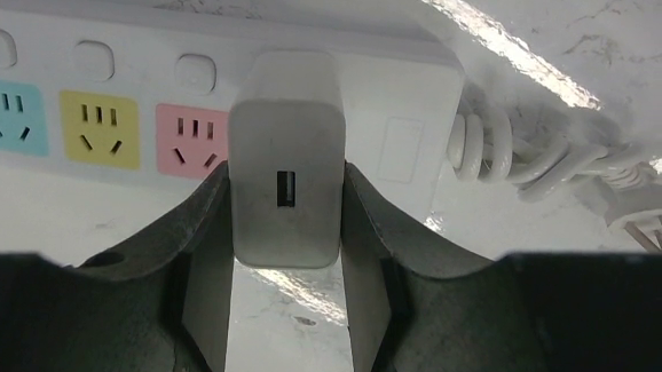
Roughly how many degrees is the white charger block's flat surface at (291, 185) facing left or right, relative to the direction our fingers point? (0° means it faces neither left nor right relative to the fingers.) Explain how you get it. Normal (right, down, forward): x=0.06, y=0.43, z=-0.90
Fingers: x=-0.06, y=-0.86, z=0.51
Result: 1 degree left.
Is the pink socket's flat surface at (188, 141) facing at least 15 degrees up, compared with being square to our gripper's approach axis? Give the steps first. Normal (right, down, forward): x=-0.03, y=0.53, z=-0.85
Fingers: x=-0.06, y=-0.86, z=0.51
Result: Yes.
